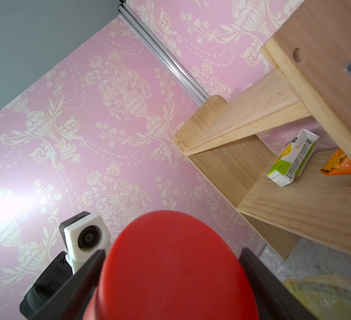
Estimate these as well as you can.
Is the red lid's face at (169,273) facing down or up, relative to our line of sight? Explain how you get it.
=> Normal (right, down, forward): [0.19, -0.74, -0.64]
Result: up
